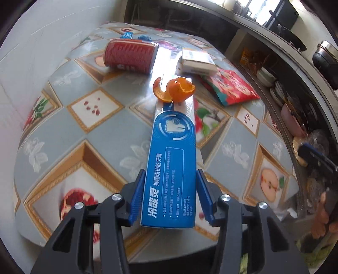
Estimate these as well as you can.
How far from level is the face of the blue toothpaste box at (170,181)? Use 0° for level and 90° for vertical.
5°.

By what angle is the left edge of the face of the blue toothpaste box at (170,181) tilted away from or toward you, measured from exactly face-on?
Toward by 12°.

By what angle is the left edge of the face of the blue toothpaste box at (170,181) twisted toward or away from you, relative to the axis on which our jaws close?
Toward by 10°.

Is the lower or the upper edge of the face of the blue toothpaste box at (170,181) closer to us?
Lower.

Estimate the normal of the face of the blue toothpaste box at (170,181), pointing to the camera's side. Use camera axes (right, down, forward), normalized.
x=0.18, y=-0.53, z=-0.83

